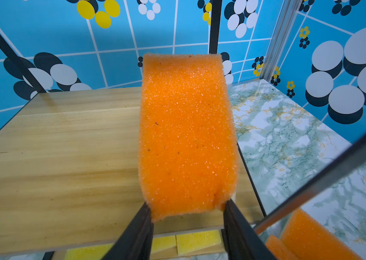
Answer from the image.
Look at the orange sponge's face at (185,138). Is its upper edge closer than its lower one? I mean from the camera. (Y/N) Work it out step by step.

Normal (right, down, forward): (0.07, -0.37, -0.93)
Result: N

